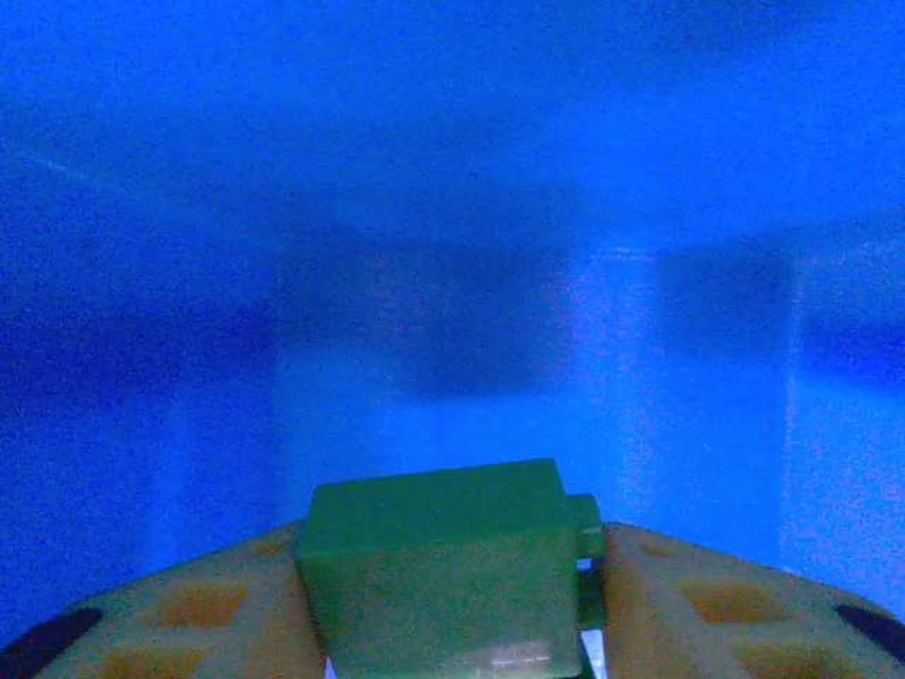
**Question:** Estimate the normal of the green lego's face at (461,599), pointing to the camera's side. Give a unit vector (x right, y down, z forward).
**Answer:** [0.06, 0.38, -0.92]

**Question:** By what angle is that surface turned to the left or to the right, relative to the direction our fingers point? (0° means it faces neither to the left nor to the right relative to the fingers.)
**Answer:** right by 4°

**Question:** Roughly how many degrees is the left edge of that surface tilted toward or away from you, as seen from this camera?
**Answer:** toward by 6°

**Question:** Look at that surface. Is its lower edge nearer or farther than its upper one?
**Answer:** farther

